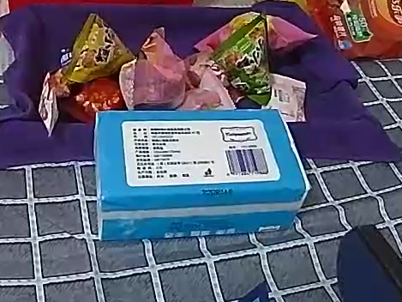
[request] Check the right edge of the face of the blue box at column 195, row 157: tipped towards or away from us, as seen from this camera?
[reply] Away
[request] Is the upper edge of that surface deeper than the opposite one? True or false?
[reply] True
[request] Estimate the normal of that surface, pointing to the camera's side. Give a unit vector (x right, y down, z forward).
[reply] x=0.15, y=-0.66, z=-0.74
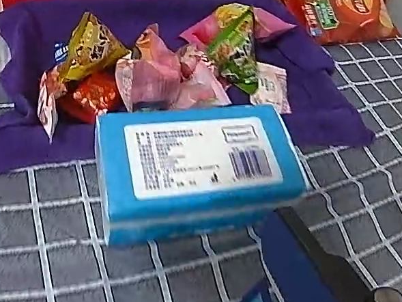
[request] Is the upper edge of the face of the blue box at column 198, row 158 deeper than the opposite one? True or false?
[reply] True
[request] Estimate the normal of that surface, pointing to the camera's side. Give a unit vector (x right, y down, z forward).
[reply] x=0.21, y=-0.56, z=-0.80
